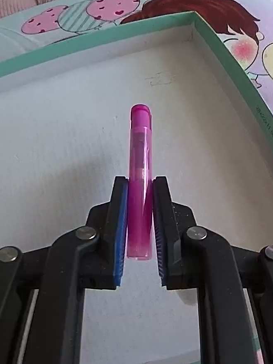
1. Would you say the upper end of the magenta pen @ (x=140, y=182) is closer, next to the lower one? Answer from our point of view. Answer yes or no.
No
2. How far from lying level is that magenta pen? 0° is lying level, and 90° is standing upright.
2°
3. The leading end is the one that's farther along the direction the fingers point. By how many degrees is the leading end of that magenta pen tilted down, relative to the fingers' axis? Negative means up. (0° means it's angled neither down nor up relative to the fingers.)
-39
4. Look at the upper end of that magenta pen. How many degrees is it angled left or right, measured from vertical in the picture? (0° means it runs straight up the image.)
Right by 1°
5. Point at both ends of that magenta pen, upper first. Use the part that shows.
(x=141, y=104) and (x=138, y=259)
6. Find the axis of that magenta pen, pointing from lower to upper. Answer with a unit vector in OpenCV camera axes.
[0.02, -0.93, 0.38]
